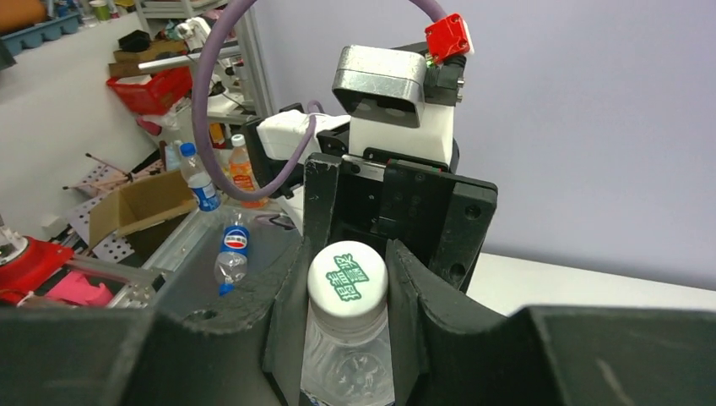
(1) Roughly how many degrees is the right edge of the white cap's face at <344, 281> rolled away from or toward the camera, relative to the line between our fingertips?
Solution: Toward by 2°
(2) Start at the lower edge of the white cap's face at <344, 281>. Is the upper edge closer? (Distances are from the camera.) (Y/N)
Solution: N
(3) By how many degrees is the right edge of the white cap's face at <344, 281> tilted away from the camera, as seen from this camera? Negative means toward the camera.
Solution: -4
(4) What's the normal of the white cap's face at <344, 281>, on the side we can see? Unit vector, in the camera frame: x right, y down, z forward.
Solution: x=-0.03, y=-0.52, z=-0.86
